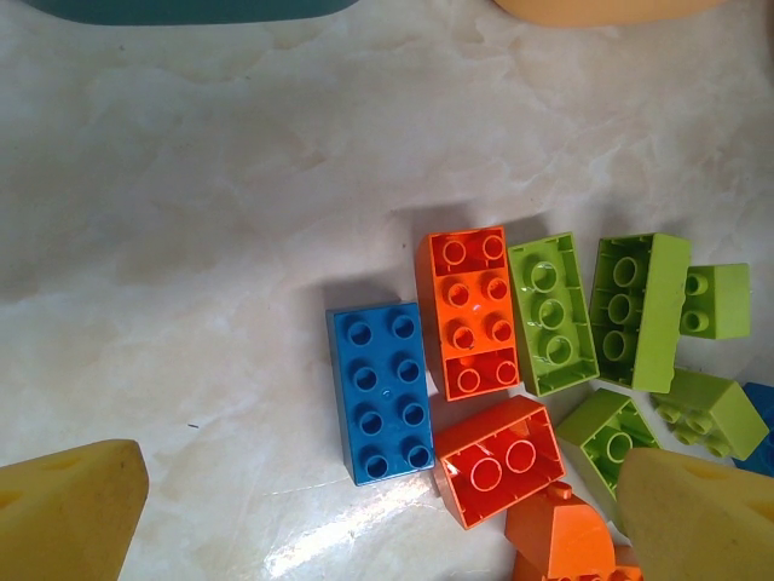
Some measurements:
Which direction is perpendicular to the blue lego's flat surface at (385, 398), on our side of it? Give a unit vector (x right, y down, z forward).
(0.28, 0.02, -0.96)
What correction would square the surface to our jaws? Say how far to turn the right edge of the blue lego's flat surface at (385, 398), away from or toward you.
turn it 16° toward me
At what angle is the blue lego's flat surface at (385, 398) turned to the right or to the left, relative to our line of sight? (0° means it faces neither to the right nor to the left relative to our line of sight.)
17° right
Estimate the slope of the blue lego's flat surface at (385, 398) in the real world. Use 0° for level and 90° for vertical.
1°
